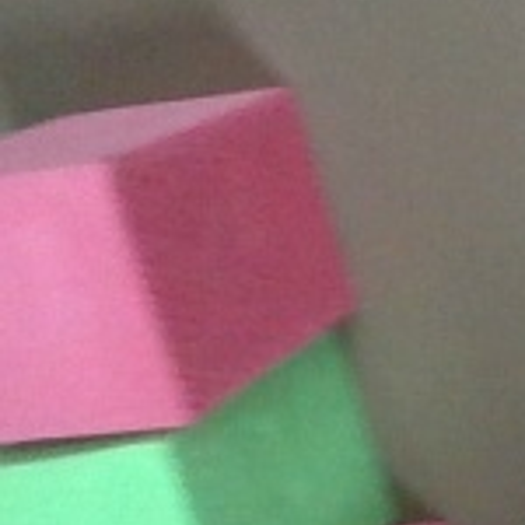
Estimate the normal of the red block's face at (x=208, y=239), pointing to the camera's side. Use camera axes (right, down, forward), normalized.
[0.79, -0.08, -0.61]
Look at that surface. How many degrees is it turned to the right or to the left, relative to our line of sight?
51° right
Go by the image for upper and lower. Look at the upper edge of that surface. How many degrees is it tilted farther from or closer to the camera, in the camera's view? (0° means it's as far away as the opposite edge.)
8° farther
